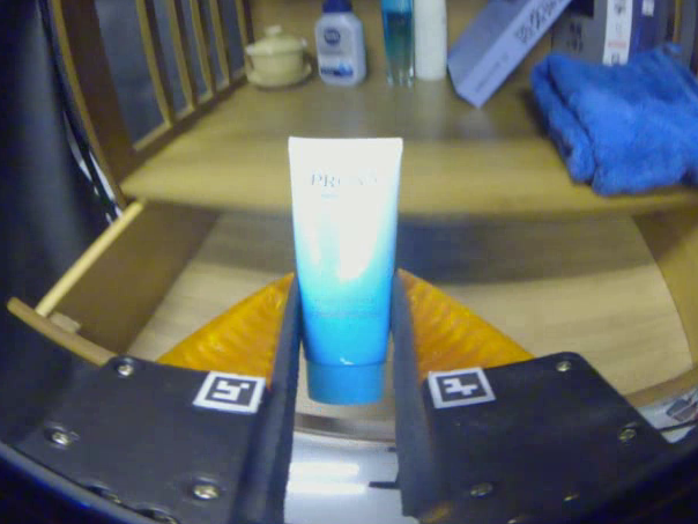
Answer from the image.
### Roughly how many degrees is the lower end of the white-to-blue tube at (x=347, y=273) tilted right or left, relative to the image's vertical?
0 degrees

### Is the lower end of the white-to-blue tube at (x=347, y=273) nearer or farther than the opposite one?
farther

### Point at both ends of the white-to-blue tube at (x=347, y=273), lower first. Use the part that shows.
(x=347, y=405) and (x=346, y=137)

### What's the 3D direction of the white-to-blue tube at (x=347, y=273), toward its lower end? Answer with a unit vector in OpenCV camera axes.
(0.00, 0.94, 0.34)

